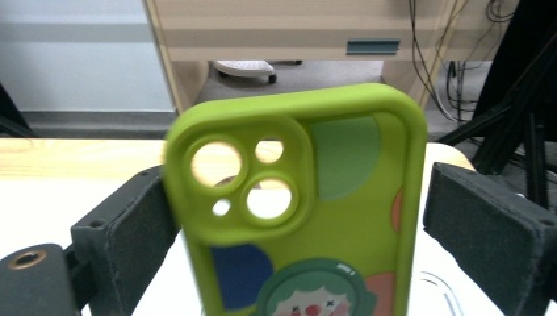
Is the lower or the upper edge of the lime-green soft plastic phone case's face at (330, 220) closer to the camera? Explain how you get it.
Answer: Normal (right, down, forward): [0.05, 0.31, -0.95]
Result: upper
